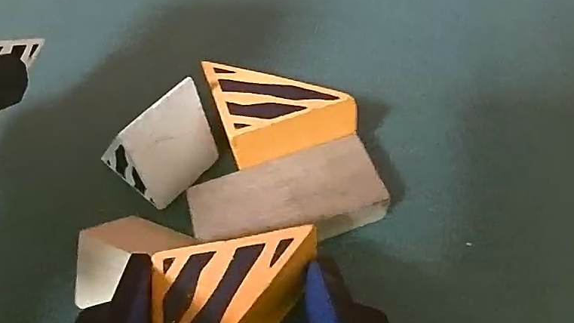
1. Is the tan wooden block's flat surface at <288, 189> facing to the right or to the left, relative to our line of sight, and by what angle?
Left by 8 degrees.
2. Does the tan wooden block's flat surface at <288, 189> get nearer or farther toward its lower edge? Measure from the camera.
Nearer.
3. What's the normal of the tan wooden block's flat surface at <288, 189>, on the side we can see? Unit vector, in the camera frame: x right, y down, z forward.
x=-0.12, y=-0.58, z=-0.81
